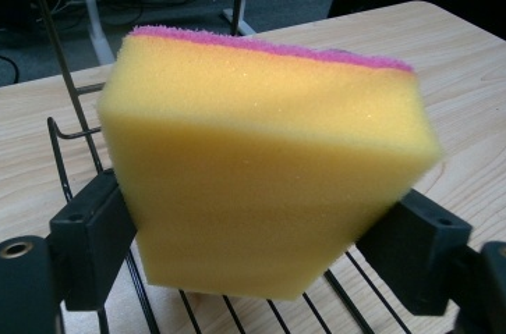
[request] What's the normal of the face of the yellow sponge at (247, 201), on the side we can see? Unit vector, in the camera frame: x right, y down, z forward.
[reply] (-0.02, 0.77, -0.63)
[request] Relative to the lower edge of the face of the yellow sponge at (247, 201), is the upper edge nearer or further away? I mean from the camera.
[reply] Nearer.
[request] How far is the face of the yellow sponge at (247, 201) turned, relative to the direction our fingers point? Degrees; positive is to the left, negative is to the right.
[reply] 7
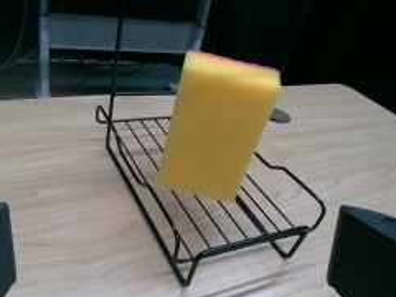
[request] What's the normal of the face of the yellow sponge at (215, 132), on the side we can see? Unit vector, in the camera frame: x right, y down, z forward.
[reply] (-0.02, 0.51, -0.86)
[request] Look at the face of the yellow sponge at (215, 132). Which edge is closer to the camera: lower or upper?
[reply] The upper edge.
